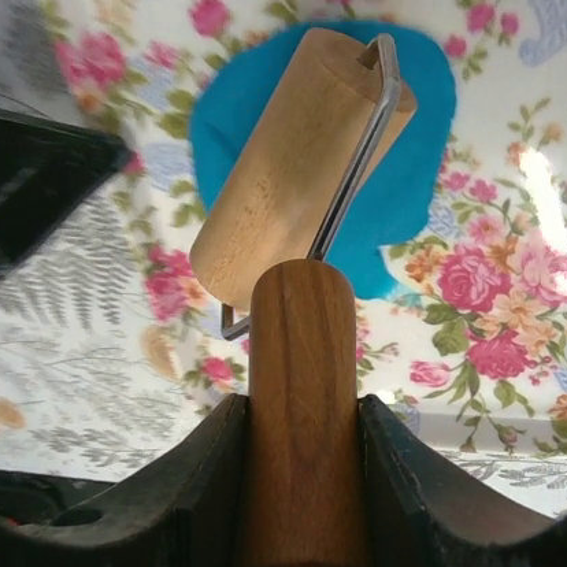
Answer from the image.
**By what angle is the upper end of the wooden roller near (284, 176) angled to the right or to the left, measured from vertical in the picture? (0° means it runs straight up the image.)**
28° to the right.

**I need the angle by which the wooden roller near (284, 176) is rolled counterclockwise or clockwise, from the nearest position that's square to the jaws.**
28° clockwise.

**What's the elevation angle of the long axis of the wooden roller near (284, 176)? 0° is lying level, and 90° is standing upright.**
2°.

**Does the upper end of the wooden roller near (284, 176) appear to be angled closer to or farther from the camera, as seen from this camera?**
Closer to the camera.

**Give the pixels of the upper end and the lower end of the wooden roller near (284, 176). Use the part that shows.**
(356, 40) and (218, 299)

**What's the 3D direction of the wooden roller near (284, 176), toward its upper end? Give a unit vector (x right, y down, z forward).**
(0.43, -0.70, -0.57)

